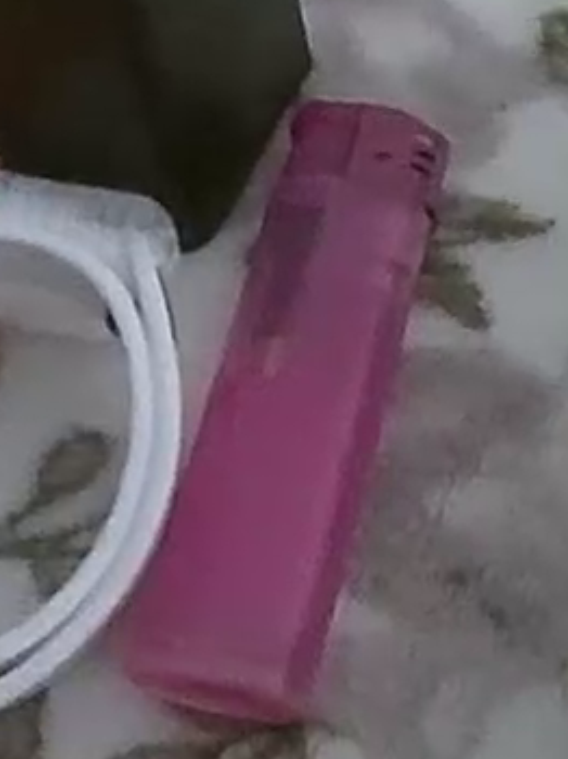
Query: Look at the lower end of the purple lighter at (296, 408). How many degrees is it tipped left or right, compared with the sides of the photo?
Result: 15 deg left
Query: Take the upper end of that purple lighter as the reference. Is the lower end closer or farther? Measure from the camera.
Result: closer
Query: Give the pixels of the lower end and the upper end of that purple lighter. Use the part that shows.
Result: (211, 715) and (379, 102)
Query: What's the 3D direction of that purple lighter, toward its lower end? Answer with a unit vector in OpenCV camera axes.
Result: x=-0.24, y=0.83, z=-0.50
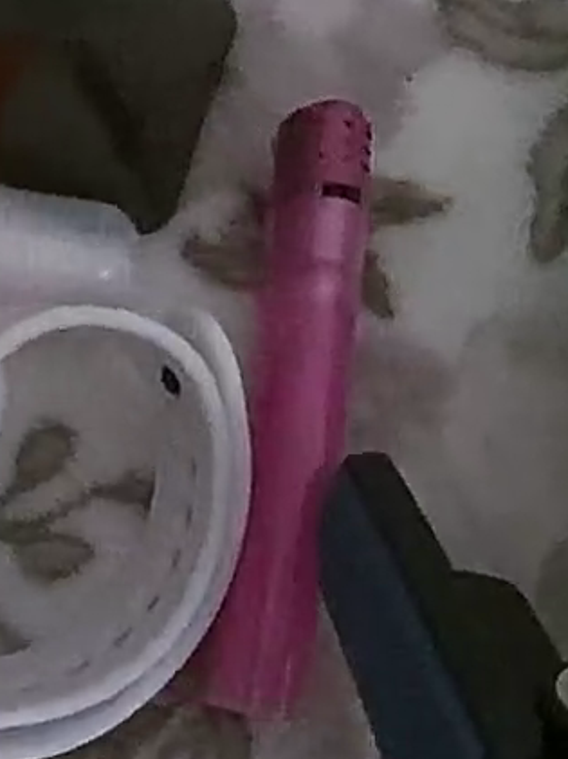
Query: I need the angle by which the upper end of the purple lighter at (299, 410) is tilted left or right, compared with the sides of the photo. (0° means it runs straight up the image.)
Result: 6 deg right
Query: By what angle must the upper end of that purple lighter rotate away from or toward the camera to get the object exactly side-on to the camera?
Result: turn it 11 deg toward the camera
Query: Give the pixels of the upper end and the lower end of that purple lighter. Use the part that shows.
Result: (325, 98) and (257, 719)
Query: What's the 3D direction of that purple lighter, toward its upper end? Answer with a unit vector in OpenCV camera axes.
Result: x=0.10, y=-0.97, z=0.21
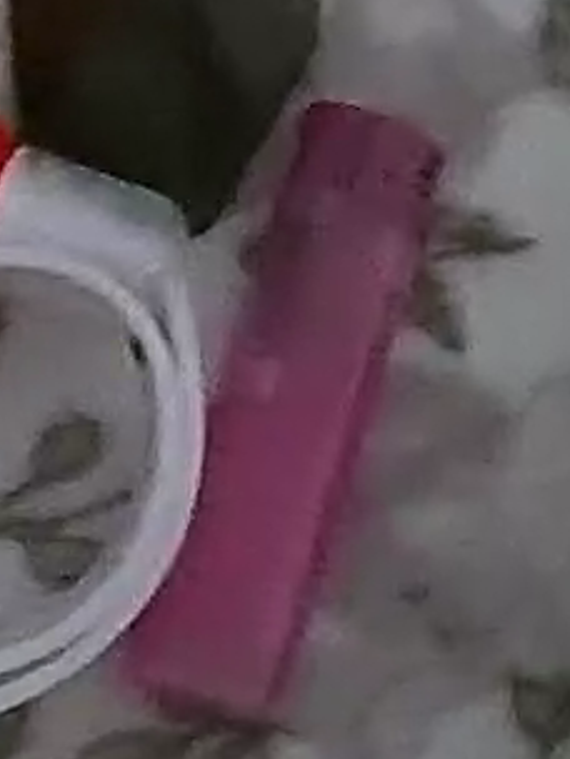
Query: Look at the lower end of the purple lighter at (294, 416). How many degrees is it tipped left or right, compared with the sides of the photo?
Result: 16 deg left
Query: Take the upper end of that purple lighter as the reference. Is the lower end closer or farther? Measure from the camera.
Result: closer
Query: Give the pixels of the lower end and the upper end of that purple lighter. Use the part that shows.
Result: (205, 720) and (376, 110)
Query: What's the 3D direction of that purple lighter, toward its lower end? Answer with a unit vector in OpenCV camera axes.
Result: x=-0.25, y=0.90, z=-0.36
